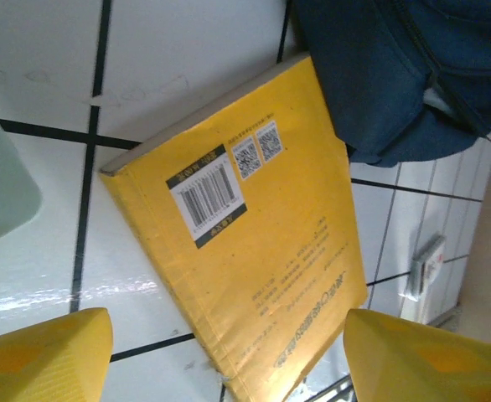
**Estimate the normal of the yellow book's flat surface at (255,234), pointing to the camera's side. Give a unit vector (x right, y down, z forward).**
(0.67, 0.20, -0.71)

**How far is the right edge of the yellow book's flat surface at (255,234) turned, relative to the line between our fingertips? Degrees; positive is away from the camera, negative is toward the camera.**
39

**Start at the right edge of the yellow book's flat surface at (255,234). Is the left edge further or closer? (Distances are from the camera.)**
Closer.

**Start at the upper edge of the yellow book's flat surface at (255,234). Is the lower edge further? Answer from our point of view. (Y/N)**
Y

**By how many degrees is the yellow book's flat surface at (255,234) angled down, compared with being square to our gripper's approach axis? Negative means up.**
-11

